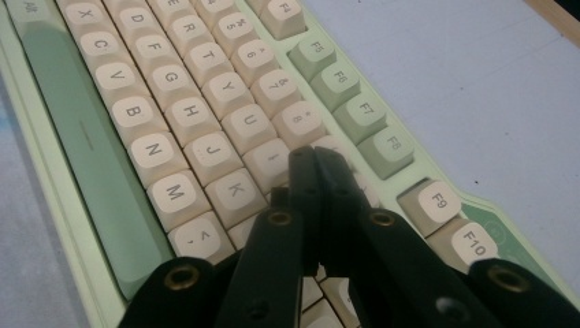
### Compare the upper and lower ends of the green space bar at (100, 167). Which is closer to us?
lower

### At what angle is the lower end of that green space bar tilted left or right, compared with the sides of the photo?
24° right

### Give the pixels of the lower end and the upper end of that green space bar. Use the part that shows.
(153, 285) and (37, 27)

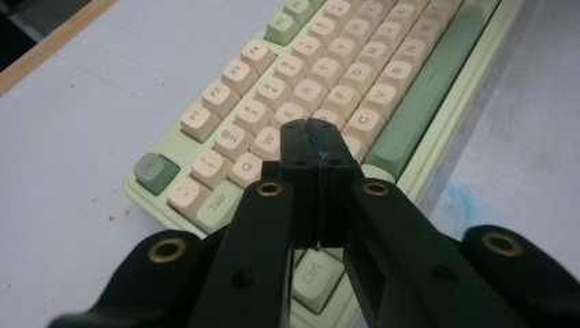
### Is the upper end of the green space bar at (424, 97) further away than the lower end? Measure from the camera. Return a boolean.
true

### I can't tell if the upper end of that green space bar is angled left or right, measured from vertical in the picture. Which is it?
right

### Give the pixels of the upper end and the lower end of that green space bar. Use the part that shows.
(477, 6) and (381, 171)

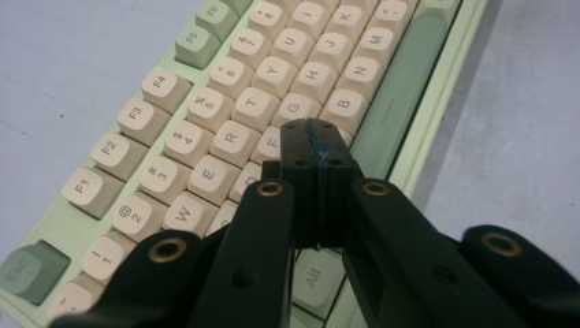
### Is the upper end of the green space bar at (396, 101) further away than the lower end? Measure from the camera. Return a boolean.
true

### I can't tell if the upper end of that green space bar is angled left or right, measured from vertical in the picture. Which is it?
right

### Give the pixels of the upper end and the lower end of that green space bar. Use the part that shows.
(433, 15) and (363, 175)

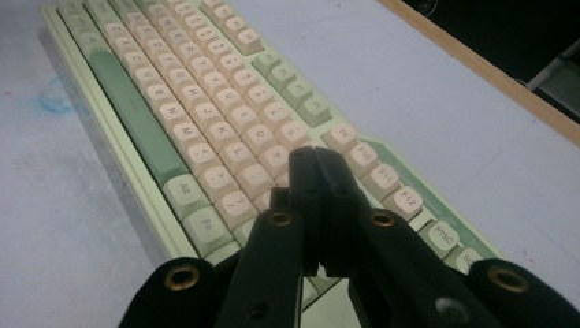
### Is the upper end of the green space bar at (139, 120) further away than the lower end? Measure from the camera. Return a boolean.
true

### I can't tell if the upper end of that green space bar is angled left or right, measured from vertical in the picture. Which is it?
left

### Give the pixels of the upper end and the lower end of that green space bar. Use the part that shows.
(96, 52) and (175, 179)

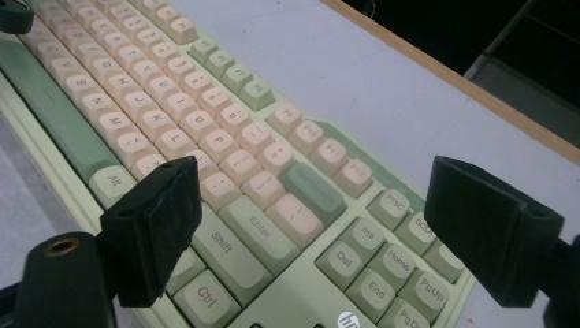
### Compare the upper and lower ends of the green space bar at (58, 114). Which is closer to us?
lower

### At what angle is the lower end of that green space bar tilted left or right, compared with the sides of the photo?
36° right

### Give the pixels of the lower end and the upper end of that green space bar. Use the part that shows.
(102, 176) and (2, 38)

